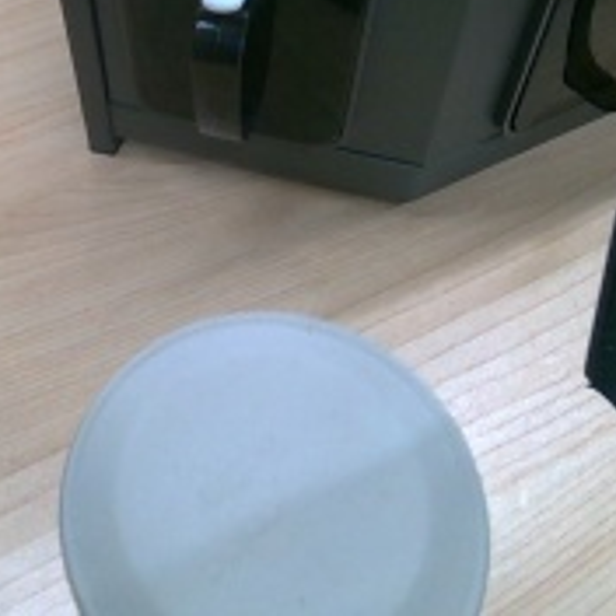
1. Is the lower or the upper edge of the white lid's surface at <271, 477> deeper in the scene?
the upper edge
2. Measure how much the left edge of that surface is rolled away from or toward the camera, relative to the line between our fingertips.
away from the camera by 4°
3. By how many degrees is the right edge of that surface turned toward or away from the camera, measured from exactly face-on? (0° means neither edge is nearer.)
away from the camera by 3°
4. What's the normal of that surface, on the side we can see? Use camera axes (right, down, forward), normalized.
(0.09, -0.47, -0.88)
